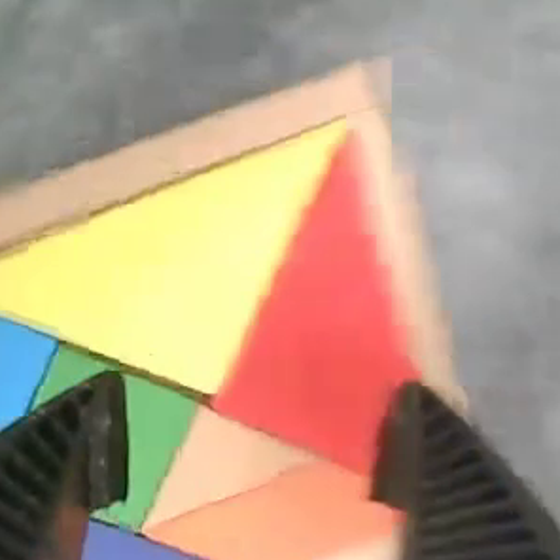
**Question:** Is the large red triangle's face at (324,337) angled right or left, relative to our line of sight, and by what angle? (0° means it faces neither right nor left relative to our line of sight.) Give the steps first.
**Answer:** Normal (right, down, forward): (0.24, 0.22, -0.95)
Result: 17° right.

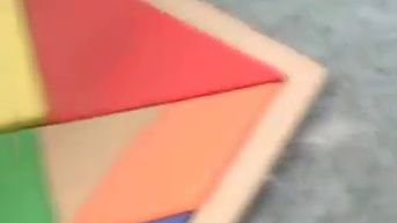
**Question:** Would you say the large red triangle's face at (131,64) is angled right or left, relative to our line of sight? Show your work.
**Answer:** Normal (right, down, forward): (-0.11, -0.50, -0.86)
Result: Left.

